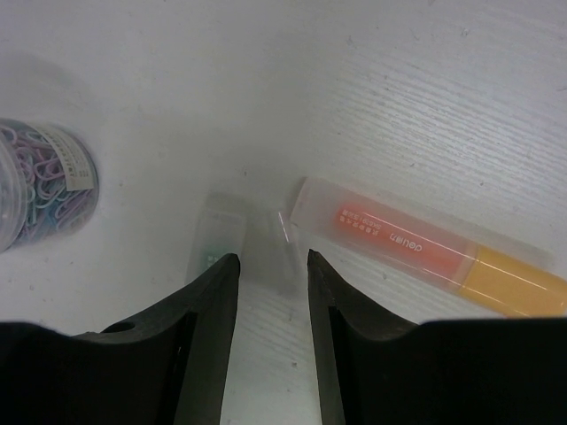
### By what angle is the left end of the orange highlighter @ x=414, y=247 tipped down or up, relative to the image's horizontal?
up by 22 deg

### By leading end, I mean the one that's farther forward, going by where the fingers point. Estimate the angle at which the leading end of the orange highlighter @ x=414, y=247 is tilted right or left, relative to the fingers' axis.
left by 67 deg

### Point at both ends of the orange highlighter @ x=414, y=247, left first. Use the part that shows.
x=297, y=199 and x=566, y=309

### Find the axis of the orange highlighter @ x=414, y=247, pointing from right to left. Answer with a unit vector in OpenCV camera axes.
[-0.91, -0.38, 0.15]

